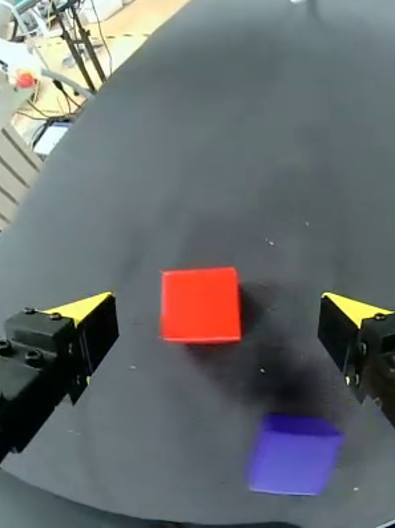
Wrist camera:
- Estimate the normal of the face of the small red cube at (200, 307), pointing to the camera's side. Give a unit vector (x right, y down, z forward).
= x=-0.21, y=-0.24, z=-0.95
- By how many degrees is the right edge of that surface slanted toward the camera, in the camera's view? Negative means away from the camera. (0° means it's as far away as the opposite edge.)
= 12
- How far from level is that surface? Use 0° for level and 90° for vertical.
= 3 degrees
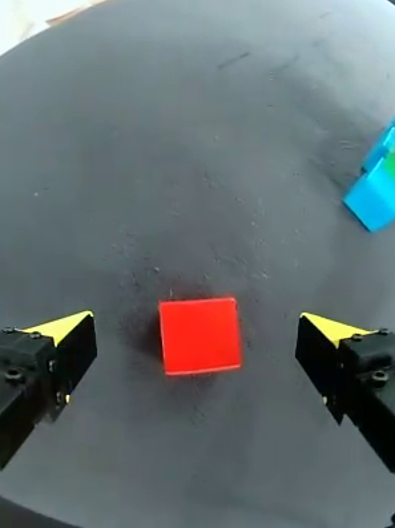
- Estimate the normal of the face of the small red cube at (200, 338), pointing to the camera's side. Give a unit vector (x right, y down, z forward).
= x=0.09, y=-0.20, z=-0.97
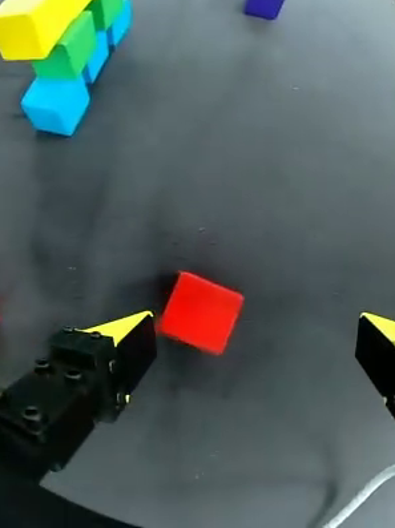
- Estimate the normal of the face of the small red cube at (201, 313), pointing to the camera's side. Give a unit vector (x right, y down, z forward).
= x=0.08, y=-0.07, z=-0.99
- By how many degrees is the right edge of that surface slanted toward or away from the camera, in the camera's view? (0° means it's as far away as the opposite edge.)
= Away by 6 degrees
